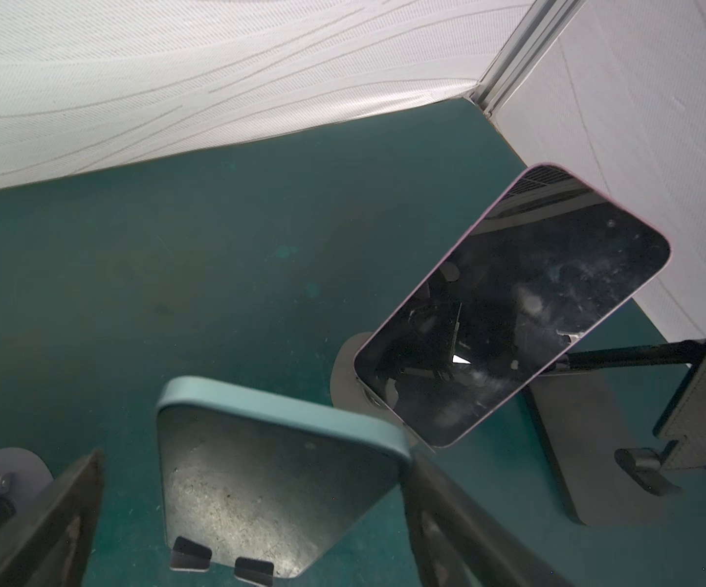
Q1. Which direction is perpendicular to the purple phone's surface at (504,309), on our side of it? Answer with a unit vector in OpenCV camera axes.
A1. [-0.12, 0.14, -0.98]

